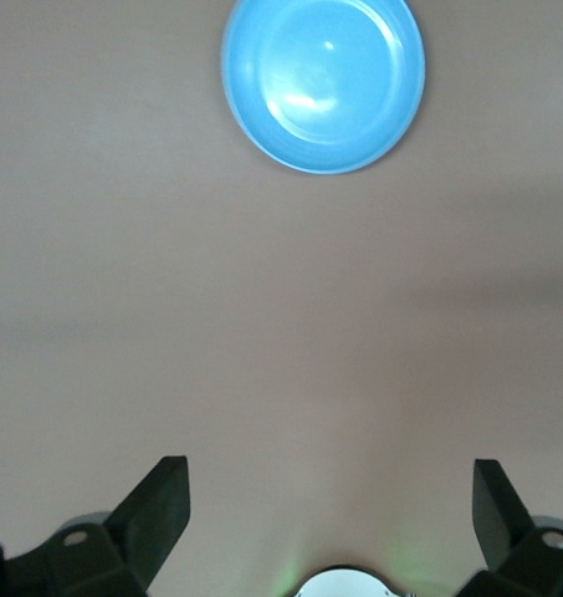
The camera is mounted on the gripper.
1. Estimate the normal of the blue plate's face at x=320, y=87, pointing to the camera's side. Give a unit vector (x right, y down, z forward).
(-0.17, 0.27, -0.95)
